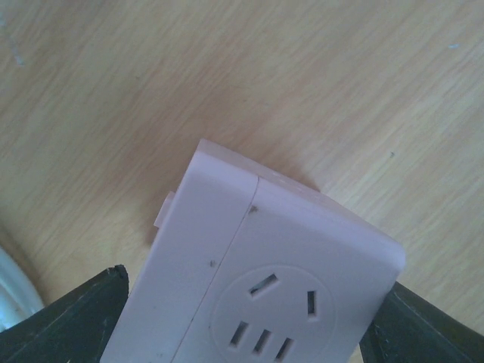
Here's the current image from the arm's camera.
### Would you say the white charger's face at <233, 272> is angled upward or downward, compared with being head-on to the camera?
down

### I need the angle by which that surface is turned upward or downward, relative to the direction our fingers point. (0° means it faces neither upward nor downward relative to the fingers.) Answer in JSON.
{"direction": "up", "degrees": 18}

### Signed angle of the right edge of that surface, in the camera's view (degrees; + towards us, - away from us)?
-2

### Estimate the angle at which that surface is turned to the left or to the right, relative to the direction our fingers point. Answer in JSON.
{"direction": "right", "degrees": 4}

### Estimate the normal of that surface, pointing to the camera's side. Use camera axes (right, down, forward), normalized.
x=0.06, y=0.14, z=-0.99

